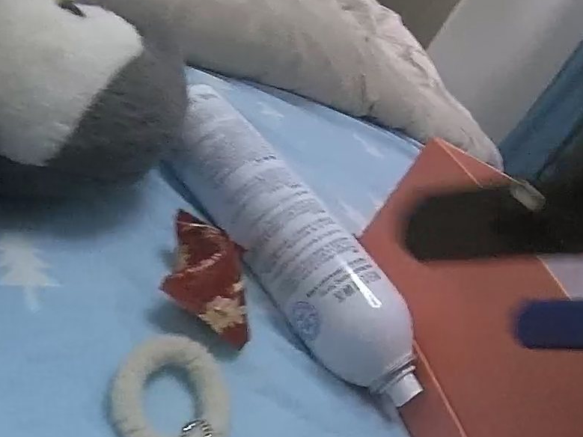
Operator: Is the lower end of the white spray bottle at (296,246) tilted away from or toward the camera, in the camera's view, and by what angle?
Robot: 22° toward the camera.
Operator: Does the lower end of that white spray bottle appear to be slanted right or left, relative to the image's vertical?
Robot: Right.
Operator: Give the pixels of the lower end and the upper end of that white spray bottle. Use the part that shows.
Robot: (406,402) and (176,98)
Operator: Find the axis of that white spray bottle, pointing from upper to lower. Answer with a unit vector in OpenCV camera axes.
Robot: (0.57, 0.73, -0.38)
